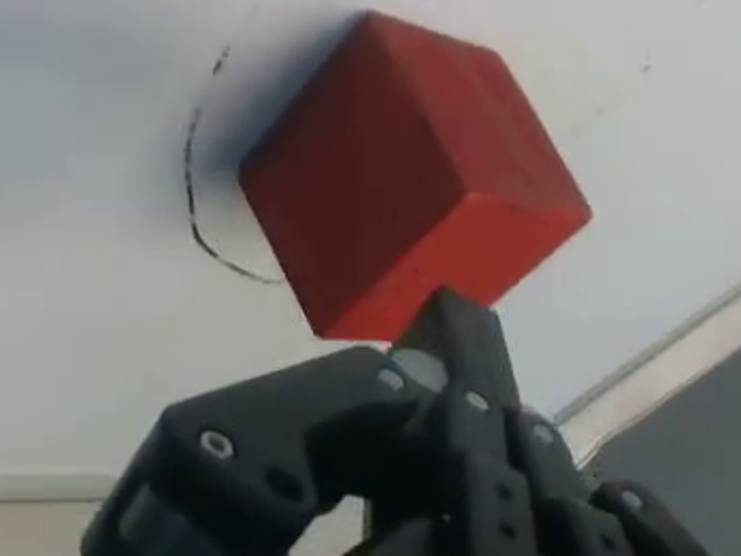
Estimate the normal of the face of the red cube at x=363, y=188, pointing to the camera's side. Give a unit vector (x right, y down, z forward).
(-0.66, -0.05, -0.75)
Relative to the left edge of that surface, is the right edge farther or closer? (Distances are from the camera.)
Closer
